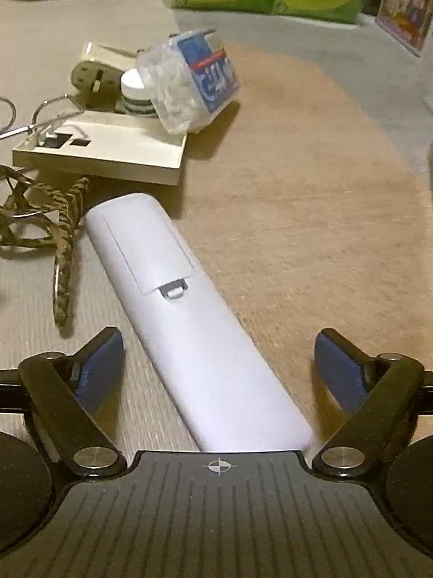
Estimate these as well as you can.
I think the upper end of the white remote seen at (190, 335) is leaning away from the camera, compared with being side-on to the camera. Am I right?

Yes.

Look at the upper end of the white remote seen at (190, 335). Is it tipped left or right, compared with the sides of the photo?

Left.

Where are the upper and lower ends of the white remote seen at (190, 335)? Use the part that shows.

(110, 197) and (276, 469)

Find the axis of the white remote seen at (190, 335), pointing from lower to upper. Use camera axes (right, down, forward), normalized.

x=-0.51, y=-0.76, z=0.40

